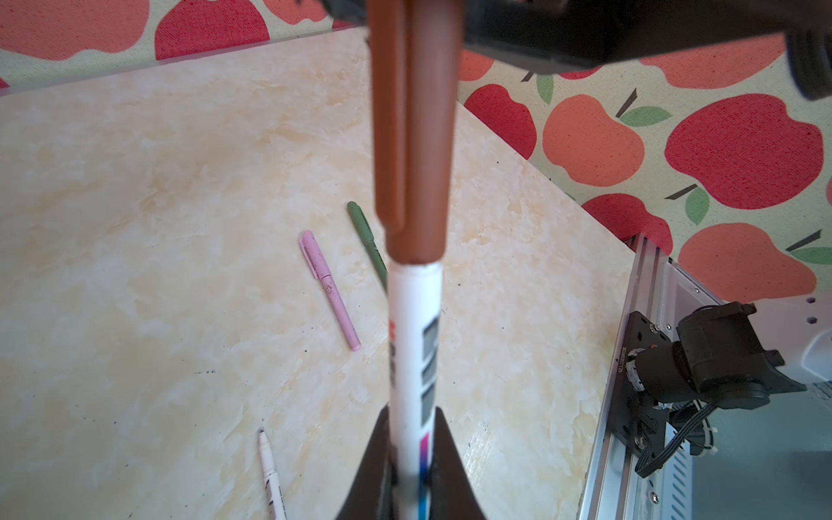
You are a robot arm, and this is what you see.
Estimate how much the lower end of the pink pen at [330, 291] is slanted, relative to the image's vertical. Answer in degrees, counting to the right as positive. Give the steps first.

Ends: lower [358, 350]; upper [303, 231]
Result: 25

